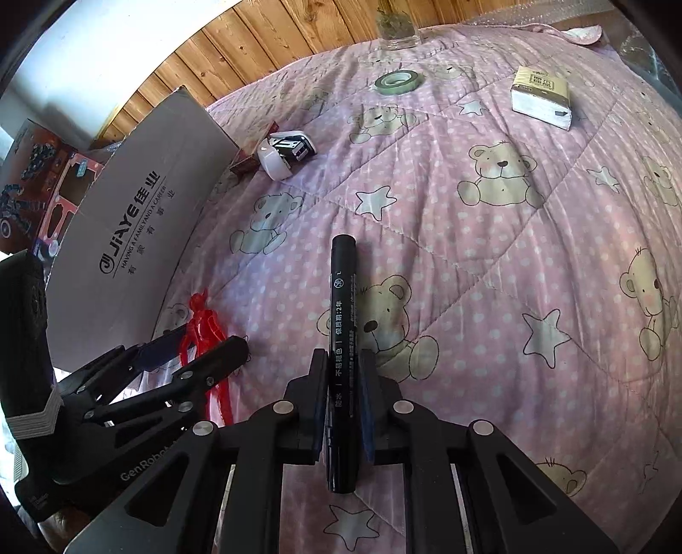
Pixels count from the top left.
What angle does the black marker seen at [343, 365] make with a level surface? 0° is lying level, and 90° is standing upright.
0°
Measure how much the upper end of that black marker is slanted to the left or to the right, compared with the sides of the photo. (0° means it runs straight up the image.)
0°
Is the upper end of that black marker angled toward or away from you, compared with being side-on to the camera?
away
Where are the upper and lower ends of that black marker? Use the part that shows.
[343, 235] and [343, 493]
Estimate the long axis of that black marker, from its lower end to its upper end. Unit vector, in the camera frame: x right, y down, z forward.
[0.00, -0.90, 0.44]
